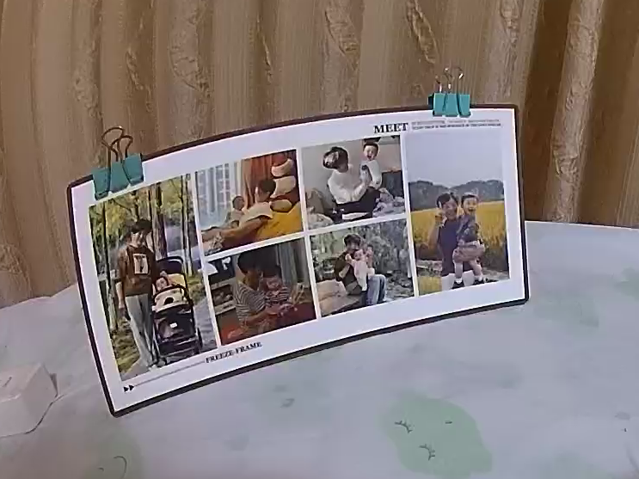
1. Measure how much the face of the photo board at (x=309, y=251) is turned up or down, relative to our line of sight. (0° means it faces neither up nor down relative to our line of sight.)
1 deg down
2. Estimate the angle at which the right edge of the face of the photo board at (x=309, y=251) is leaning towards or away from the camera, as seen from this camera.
7 deg away from the camera
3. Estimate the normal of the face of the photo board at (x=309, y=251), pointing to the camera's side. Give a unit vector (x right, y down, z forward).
(0.14, 0.00, -0.99)
